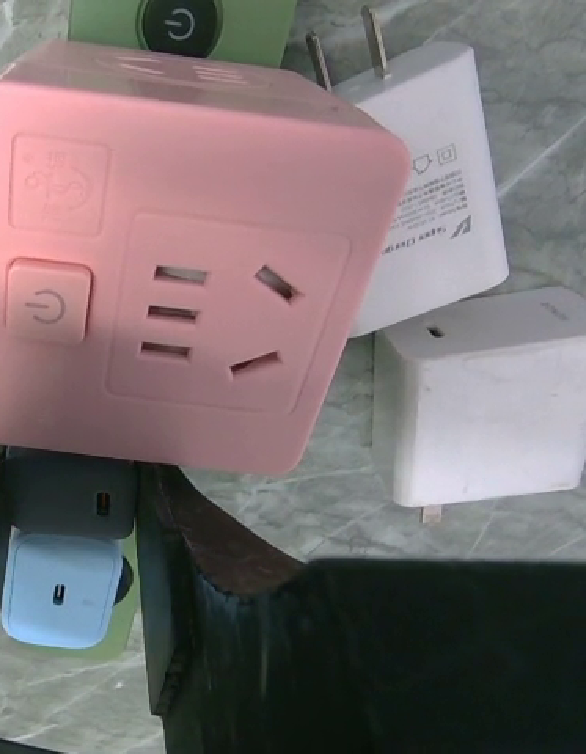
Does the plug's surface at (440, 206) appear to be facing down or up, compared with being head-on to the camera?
down

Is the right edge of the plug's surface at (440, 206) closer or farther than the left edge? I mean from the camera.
farther

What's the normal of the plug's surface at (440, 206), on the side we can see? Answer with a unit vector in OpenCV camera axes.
x=0.22, y=0.53, z=-0.82

